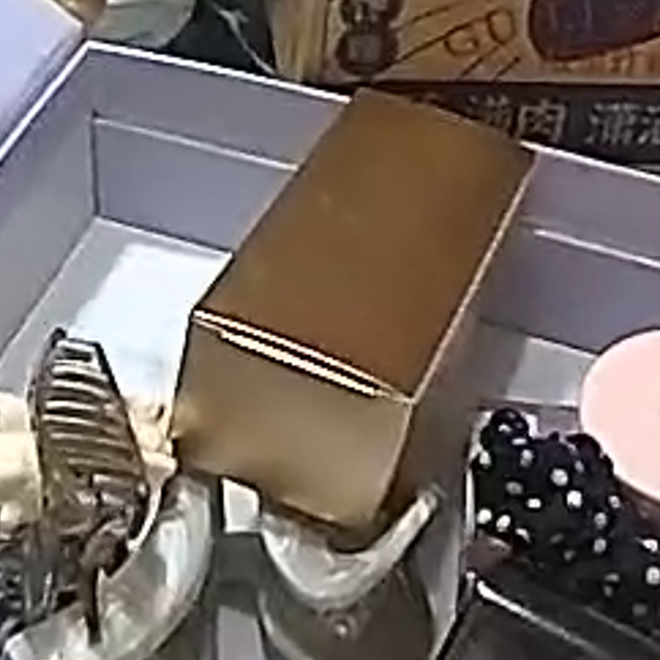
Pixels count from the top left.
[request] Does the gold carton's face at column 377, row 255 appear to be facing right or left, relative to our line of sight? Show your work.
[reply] Normal (right, down, forward): [0.22, -0.76, -0.61]
Result: Right
